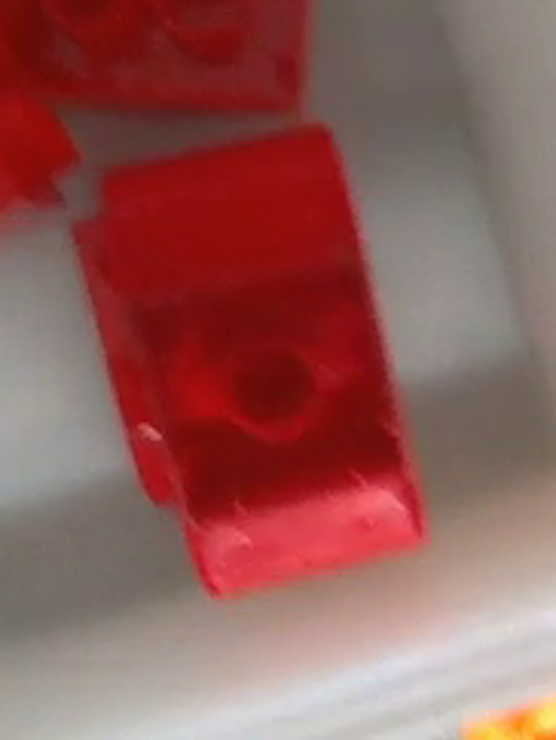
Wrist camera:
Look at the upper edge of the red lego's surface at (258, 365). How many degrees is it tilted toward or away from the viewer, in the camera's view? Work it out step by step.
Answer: Normal (right, down, forward): x=-0.01, y=0.12, z=-0.99
Result: 7° toward the viewer
